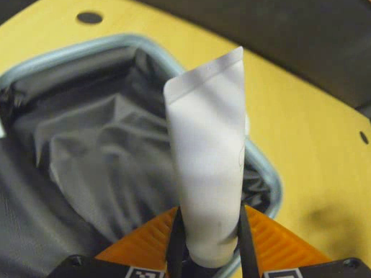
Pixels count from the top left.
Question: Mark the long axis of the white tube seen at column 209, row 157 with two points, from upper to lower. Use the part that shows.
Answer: column 207, row 46 and column 211, row 267

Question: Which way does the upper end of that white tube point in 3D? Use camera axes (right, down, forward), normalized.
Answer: [-0.05, -0.90, -0.44]

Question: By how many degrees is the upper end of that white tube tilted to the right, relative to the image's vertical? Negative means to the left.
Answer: -1

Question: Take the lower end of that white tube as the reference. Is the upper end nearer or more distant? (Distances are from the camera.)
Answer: Nearer.

